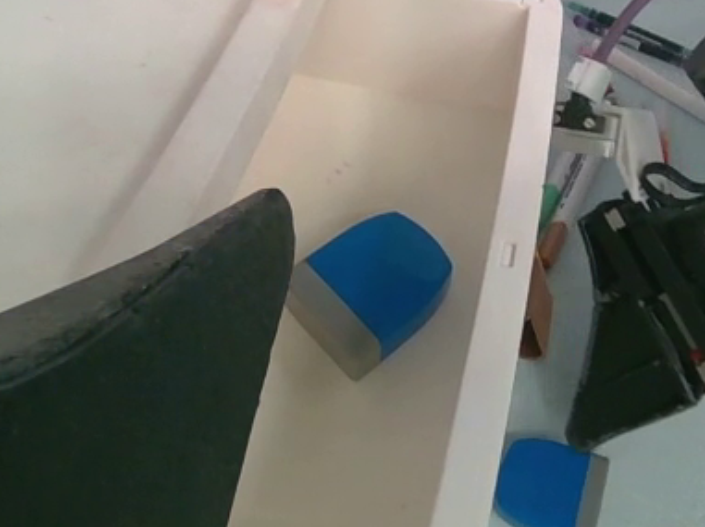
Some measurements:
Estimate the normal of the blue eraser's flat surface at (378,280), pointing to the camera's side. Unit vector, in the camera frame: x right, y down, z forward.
(0.12, -0.52, -0.84)
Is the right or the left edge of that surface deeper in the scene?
The right edge
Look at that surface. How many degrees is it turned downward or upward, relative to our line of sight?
31° upward
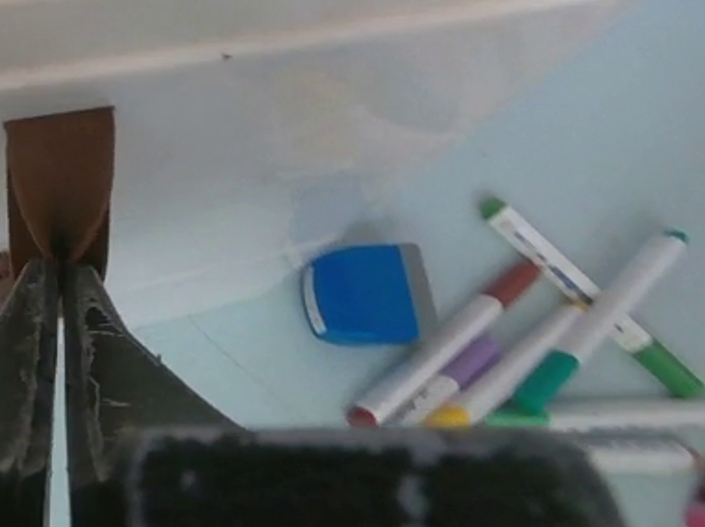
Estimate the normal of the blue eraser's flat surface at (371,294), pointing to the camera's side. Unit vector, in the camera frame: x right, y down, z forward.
(0.38, -0.27, -0.88)
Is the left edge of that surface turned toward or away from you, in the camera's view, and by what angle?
24° toward me
